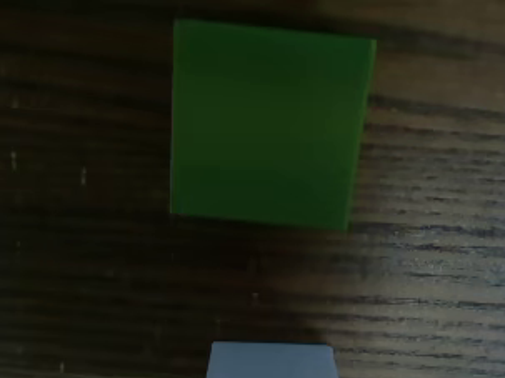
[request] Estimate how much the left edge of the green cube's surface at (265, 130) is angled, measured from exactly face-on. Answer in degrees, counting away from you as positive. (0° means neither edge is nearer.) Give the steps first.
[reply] Normal (right, down, forward): x=0.00, y=0.24, z=-0.97
Result: -1
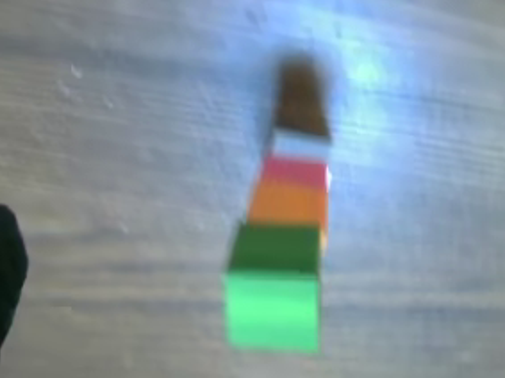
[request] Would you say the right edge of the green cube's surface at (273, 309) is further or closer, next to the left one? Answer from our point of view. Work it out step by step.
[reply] Normal (right, down, forward): x=-0.18, y=0.47, z=-0.86
Result: Closer.
